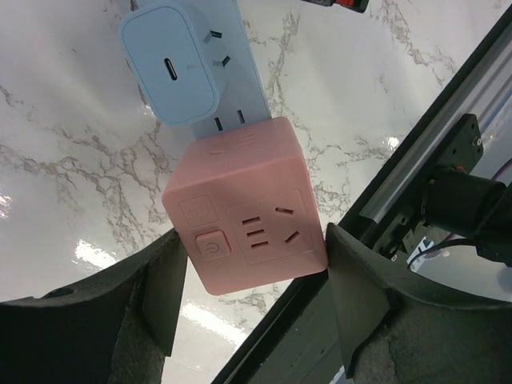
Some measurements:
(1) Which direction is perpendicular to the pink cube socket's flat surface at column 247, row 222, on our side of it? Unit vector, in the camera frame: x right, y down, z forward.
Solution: x=0.05, y=0.36, z=-0.93
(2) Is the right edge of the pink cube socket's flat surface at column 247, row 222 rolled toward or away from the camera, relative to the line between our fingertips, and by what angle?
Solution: Away by 4°
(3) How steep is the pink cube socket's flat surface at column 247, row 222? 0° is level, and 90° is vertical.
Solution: 28°
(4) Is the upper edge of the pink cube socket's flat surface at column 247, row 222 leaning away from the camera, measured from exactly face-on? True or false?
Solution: False
